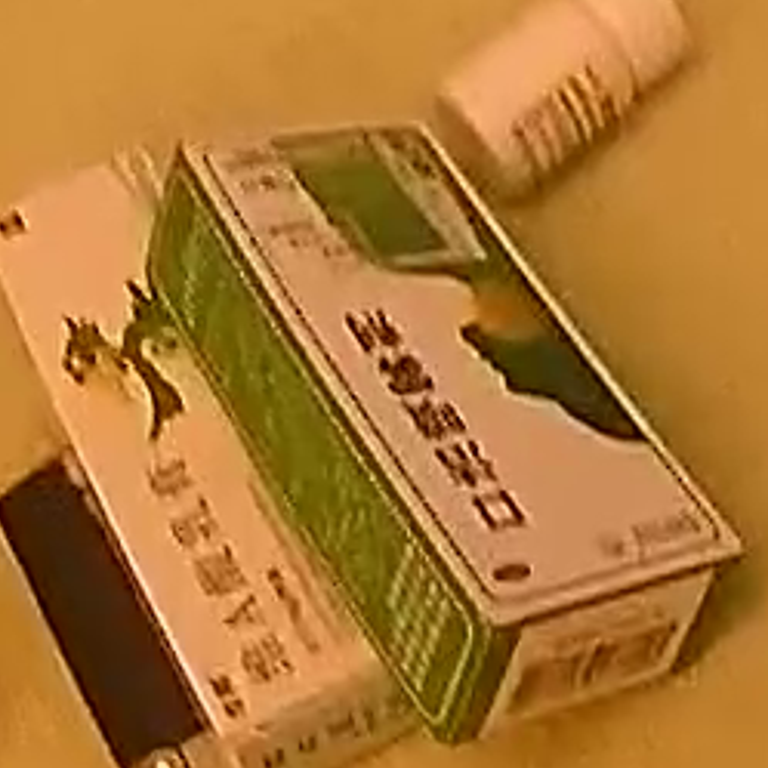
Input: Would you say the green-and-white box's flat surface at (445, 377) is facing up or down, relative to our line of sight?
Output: Up
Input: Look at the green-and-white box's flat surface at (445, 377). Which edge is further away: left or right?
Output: Right
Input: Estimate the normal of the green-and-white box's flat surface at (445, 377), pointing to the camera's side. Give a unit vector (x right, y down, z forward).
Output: [0.28, -0.71, -0.64]
